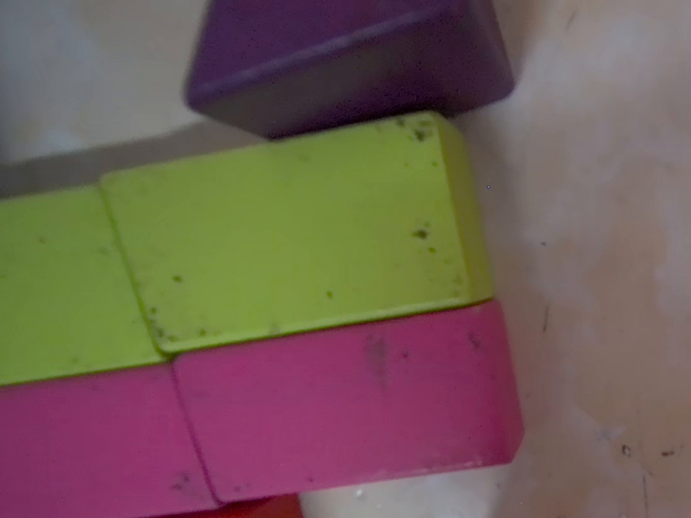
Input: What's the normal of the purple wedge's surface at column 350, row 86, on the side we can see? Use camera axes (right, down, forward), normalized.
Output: (0.26, 0.95, -0.18)
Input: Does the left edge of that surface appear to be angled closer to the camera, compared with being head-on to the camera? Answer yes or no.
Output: yes
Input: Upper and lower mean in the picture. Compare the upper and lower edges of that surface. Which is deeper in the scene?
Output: lower
